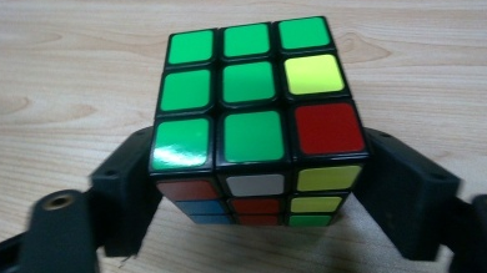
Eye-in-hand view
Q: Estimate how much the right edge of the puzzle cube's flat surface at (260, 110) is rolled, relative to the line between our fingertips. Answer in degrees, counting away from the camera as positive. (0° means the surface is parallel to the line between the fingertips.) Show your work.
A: Normal (right, down, forward): x=-0.12, y=-0.49, z=-0.86
Line between the fingertips: x=1.00, y=0.00, z=0.05
Result: -10
